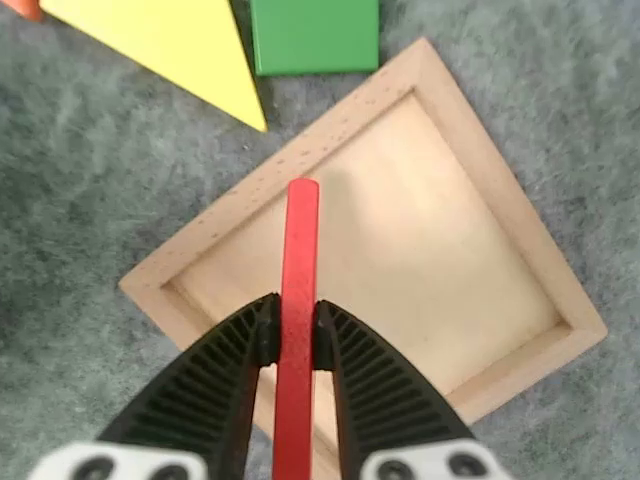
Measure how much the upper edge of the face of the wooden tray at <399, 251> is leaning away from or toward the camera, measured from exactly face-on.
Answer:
18° toward the camera
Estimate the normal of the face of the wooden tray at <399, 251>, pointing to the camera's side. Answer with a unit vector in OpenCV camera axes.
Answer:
x=0.05, y=0.27, z=-0.96
